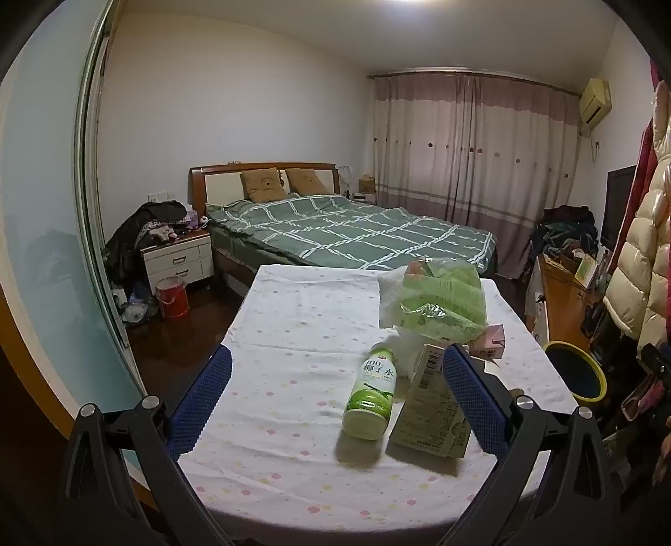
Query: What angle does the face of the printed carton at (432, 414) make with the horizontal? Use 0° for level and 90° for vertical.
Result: 51 degrees
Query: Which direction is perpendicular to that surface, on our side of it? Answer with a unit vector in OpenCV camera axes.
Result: (-0.34, -0.32, -0.89)
